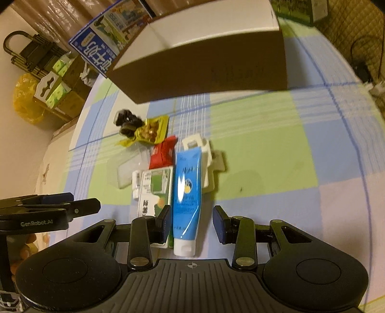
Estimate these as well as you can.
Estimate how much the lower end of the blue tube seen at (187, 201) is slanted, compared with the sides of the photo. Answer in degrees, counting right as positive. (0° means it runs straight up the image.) -3
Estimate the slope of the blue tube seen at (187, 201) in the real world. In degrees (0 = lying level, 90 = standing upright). 7 deg.
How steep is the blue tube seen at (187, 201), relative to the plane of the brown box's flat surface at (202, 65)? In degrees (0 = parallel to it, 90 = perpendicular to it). 80 deg.
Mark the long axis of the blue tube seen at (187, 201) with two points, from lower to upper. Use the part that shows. (184, 256) and (189, 146)
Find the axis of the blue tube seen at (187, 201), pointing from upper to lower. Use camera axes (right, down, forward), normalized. x=-0.04, y=0.95, z=-0.31
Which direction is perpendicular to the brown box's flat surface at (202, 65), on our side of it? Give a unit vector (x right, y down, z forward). x=-0.21, y=0.92, z=-0.33
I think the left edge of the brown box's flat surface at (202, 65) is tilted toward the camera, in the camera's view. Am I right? No.
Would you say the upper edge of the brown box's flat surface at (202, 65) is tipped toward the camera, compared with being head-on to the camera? Yes.
